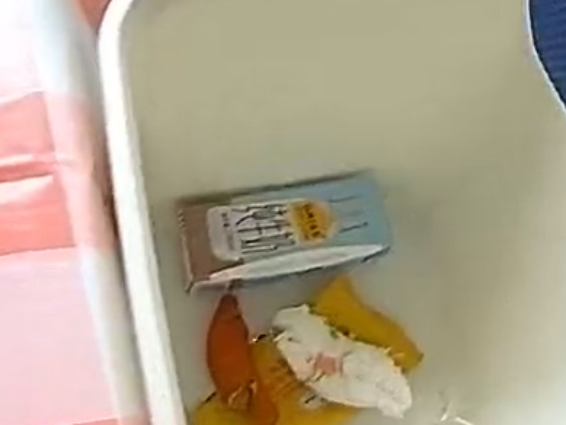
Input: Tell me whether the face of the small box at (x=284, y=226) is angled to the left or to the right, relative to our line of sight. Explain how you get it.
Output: Normal (right, down, forward): (0.20, -0.30, -0.93)
Result: right
